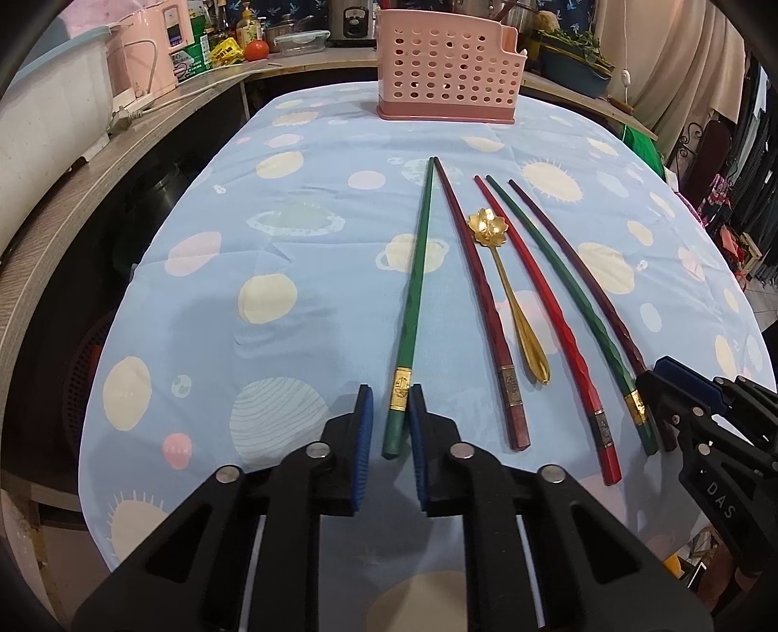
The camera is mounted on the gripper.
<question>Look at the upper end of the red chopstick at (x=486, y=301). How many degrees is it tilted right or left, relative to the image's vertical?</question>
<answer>left by 17 degrees</answer>
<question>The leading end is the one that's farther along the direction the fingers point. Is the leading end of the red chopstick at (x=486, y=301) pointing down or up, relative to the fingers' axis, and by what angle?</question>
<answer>up by 42 degrees</answer>
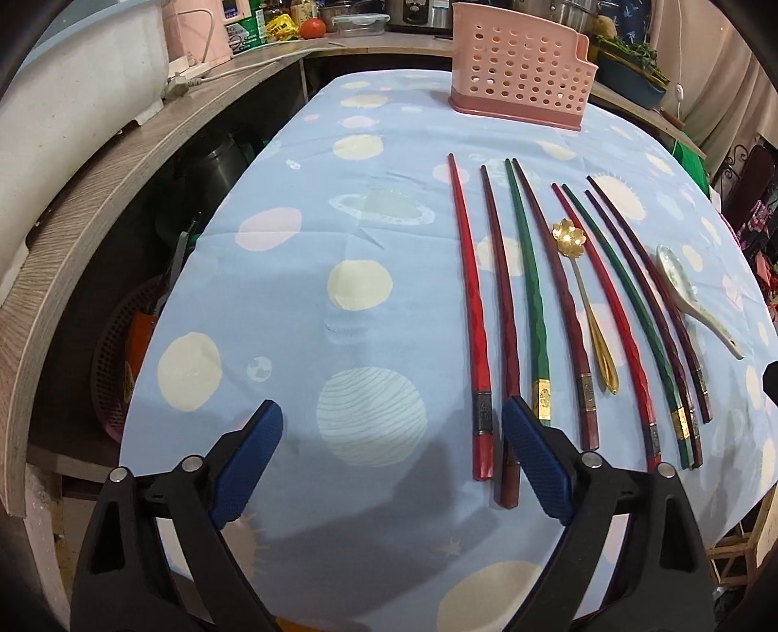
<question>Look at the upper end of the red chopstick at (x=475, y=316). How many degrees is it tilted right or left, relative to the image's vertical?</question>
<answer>left by 6 degrees</answer>
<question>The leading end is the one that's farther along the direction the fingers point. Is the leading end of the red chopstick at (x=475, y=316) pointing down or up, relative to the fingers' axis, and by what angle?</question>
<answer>up by 45 degrees</answer>
